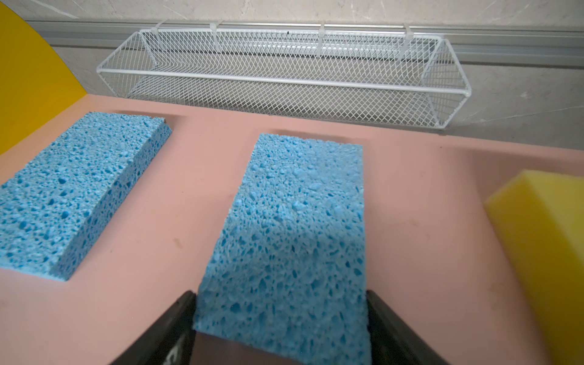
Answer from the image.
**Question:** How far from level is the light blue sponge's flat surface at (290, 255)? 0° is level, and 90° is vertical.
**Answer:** 2°

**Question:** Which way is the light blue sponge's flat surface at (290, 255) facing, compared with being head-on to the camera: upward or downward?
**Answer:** upward

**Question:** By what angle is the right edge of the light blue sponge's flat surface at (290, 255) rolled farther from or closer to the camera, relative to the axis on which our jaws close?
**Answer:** 3° closer to the camera

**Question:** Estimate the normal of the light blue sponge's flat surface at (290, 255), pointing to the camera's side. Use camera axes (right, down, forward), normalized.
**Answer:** (-0.01, -0.64, -0.77)

